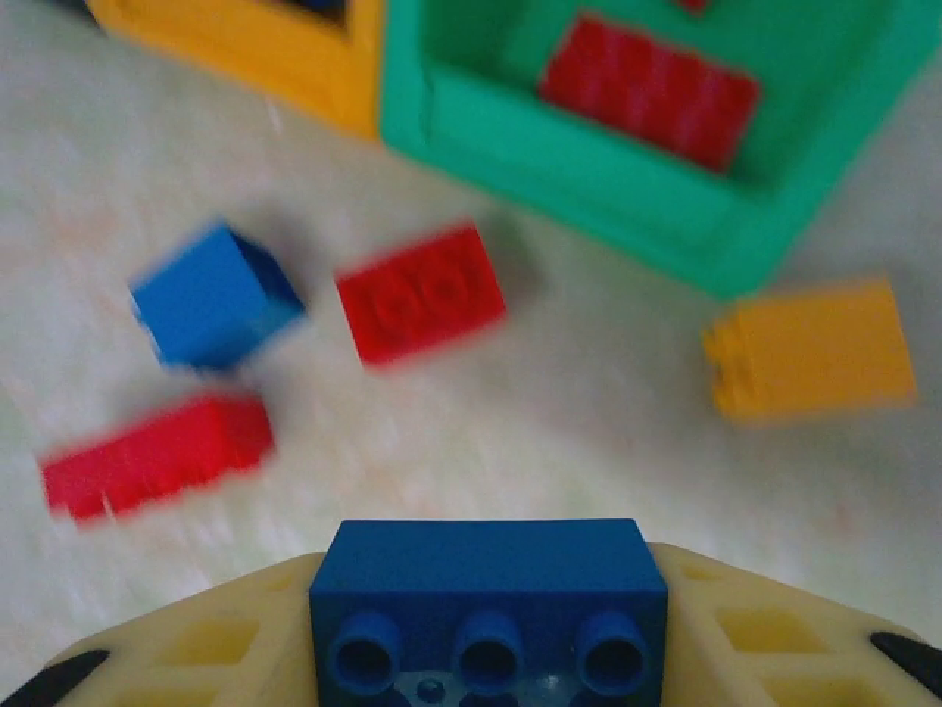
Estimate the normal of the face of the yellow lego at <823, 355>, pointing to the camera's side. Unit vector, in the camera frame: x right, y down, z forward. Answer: x=-0.17, y=-0.13, z=-0.98
